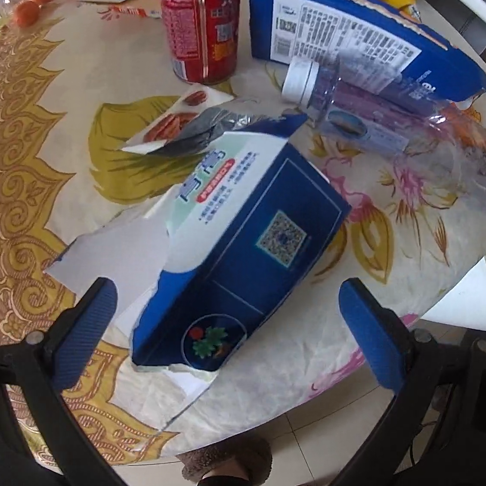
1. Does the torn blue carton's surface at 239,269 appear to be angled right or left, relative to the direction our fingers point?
Right
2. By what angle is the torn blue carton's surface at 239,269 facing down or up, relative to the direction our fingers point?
23 degrees up
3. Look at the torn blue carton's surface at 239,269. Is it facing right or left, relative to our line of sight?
Right
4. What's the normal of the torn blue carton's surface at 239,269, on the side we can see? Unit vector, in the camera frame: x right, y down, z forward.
x=0.37, y=0.01, z=-0.93
